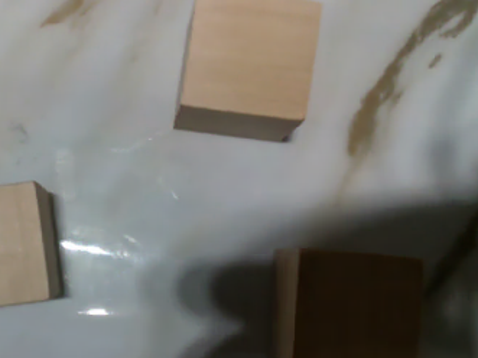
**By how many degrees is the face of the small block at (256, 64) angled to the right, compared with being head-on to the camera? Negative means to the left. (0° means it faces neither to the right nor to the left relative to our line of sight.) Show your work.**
Normal (right, down, forward): [0.16, -0.13, -0.98]
Result: 10

